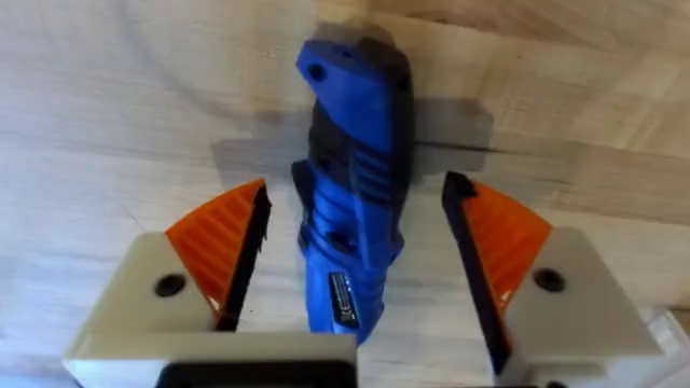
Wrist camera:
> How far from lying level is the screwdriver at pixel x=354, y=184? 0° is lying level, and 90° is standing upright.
5°.
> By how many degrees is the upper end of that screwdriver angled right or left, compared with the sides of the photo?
Right by 5°.
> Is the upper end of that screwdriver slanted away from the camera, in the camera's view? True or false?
False.
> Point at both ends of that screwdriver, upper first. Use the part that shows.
x=369, y=25 and x=339, y=342
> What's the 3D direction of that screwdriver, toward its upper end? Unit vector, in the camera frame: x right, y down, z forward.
[0.07, -0.86, -0.50]
